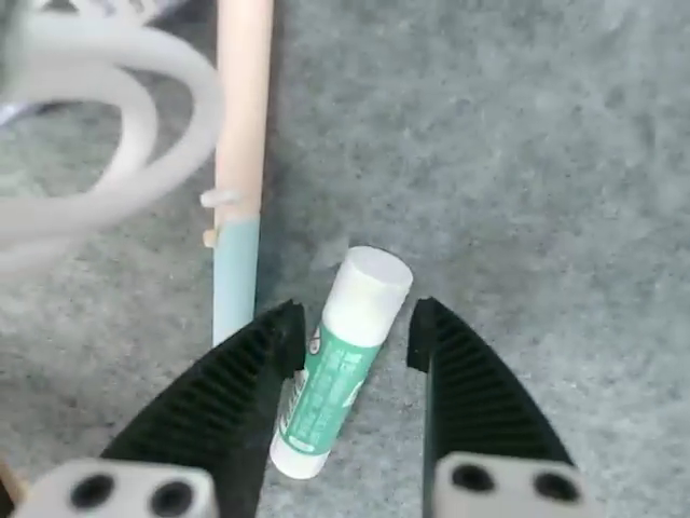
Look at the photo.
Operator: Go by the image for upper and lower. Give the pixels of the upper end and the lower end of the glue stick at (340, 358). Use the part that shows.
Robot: (386, 251) and (288, 476)
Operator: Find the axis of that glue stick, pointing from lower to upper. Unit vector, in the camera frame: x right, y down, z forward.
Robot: x=0.34, y=-0.85, z=-0.41
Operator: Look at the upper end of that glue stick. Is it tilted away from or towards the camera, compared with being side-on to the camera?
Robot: Towards the camera.
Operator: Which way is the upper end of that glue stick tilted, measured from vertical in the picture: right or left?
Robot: Right.
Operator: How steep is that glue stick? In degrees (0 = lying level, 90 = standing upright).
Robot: 2°.
